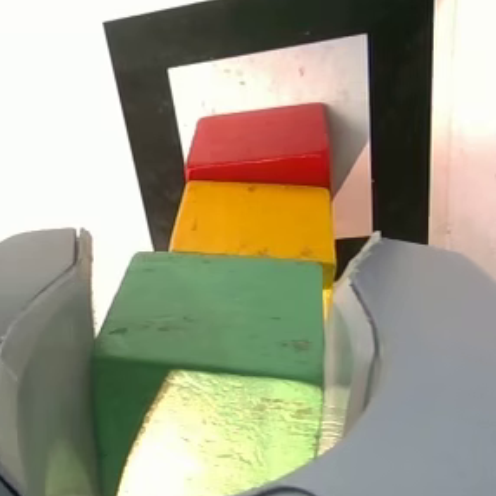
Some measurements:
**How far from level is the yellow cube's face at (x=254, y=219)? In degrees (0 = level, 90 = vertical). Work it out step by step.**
Normal (right, down, forward): x=-0.03, y=-0.81, z=-0.58
Up: x=-0.04, y=0.50, z=-0.86
Result: 85 degrees.

